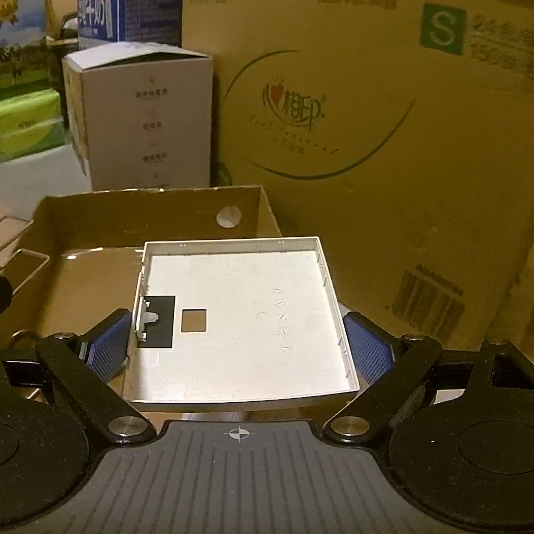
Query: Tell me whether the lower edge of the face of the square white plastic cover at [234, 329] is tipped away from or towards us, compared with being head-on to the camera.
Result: towards us
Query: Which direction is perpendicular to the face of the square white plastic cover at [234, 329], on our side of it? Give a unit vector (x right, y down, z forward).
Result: [0.05, -0.67, -0.74]
